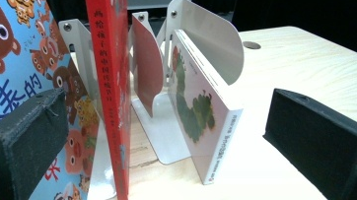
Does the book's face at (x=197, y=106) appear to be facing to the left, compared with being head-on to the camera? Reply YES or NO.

YES

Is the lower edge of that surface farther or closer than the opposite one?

farther

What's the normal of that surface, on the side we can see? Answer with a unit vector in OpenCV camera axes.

(-0.95, 0.10, -0.29)

